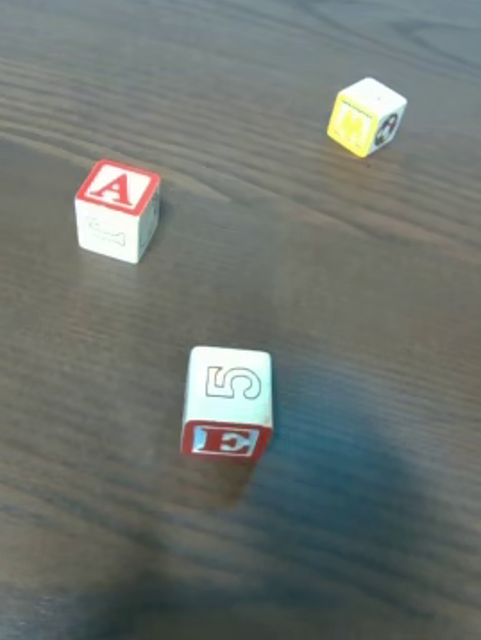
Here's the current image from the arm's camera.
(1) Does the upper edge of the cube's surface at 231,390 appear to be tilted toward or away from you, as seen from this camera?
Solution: away
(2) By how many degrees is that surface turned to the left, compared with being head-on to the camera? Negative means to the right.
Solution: -8
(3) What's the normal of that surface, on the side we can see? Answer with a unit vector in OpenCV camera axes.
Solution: (0.14, -0.59, -0.80)
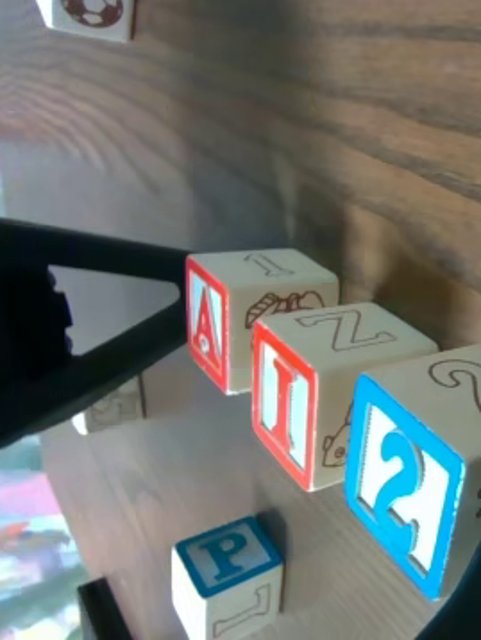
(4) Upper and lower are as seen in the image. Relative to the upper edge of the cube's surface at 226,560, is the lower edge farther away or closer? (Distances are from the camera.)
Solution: closer
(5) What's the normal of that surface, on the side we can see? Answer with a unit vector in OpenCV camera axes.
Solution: (0.06, -0.88, -0.47)
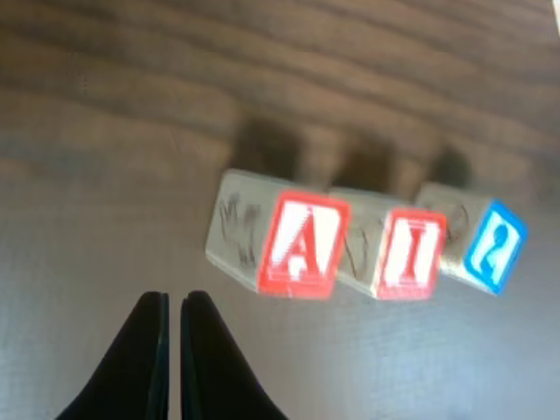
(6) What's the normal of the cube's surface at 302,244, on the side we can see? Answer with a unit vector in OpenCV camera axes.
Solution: (0.56, 0.25, -0.79)
